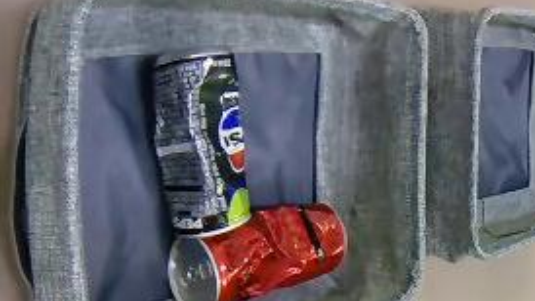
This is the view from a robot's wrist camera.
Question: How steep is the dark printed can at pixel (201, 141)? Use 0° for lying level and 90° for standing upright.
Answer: 1 deg

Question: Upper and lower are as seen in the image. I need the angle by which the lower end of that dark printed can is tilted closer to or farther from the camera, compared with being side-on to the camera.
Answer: 6 deg farther

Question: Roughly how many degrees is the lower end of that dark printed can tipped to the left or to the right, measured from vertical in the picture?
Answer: 5 deg right

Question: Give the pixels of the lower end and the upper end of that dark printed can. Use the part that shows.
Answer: (211, 233) and (196, 48)

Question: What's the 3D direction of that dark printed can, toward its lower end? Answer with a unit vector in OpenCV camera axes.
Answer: x=0.10, y=0.99, z=0.13

